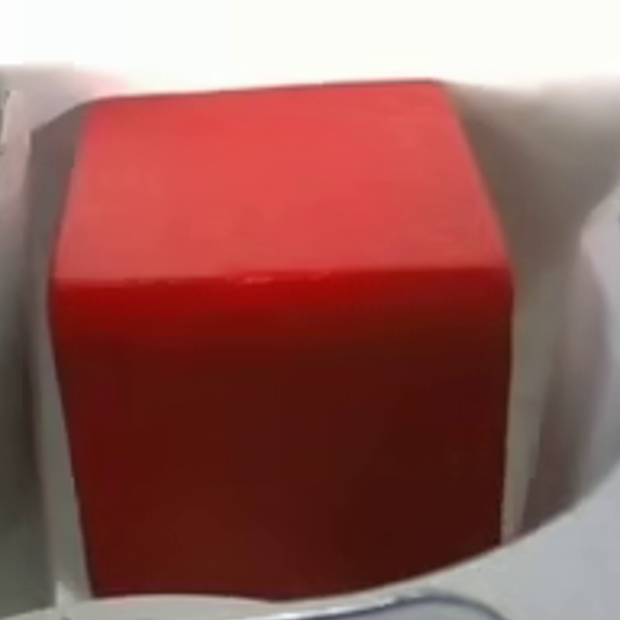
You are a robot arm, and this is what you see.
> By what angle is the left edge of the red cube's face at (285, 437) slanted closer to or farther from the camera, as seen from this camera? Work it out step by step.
Normal (right, down, forward): [0.05, 0.50, -0.87]
Result: 2° closer to the camera
